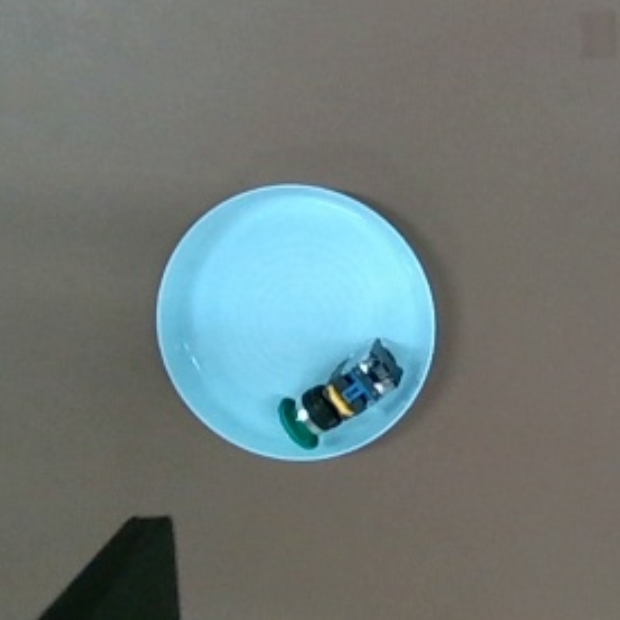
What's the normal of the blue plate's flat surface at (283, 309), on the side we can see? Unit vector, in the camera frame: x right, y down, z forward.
[-0.23, 0.24, -0.94]

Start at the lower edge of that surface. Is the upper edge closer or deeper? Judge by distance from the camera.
Closer.

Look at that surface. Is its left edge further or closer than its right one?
Further.

